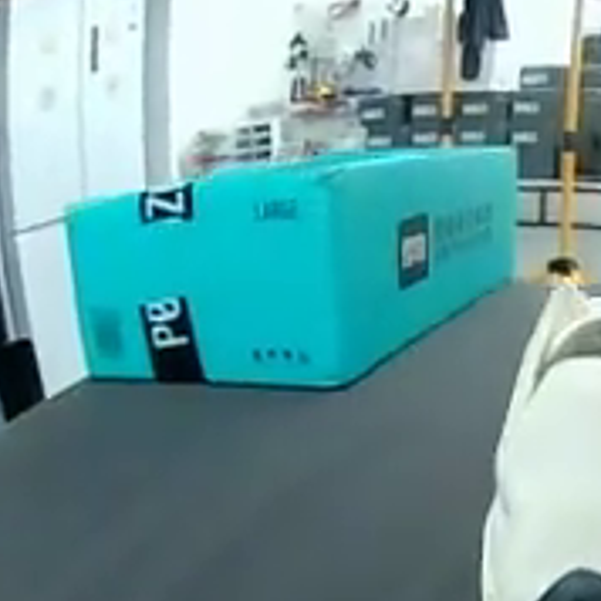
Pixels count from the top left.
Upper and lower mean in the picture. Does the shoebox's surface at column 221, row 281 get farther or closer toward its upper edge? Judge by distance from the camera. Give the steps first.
Normal (right, down, forward): [-0.53, 0.25, -0.81]
Result: Closer.

